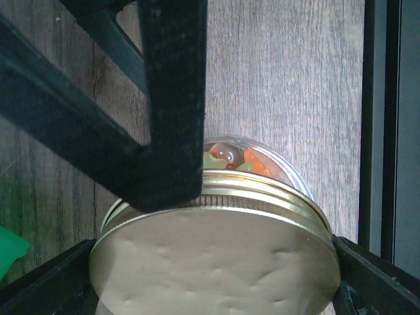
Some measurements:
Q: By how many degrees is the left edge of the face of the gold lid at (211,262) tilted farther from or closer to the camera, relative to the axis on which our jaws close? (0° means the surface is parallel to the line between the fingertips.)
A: Farther by 1°.
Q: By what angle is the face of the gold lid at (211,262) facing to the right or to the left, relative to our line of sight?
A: Left by 2°.
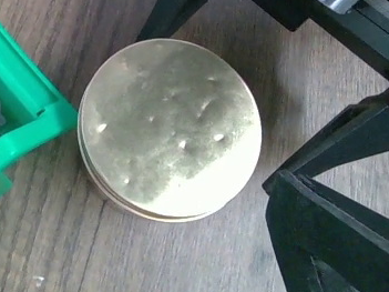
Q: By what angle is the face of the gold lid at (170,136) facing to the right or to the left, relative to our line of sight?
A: Right by 13°.
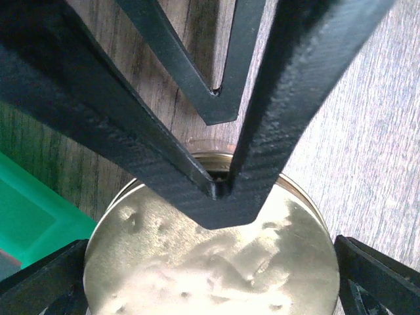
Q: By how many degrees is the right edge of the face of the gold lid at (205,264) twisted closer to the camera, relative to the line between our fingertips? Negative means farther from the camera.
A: 1
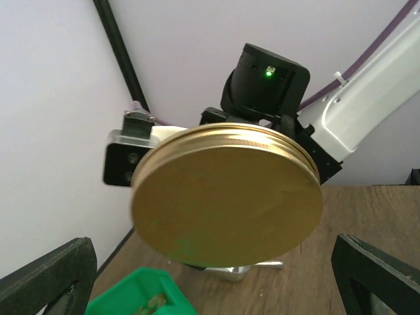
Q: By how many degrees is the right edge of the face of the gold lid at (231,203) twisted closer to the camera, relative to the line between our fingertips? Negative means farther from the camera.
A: -2
